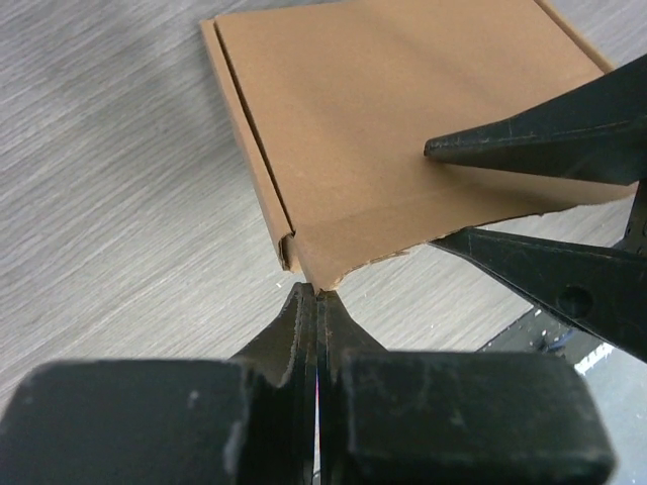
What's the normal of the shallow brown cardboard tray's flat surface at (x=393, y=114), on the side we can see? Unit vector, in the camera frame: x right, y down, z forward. x=0.06, y=-0.48, z=-0.88
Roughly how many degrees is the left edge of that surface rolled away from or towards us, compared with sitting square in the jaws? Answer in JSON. {"direction": "towards", "degrees": 3}
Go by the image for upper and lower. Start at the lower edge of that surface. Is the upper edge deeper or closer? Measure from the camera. deeper
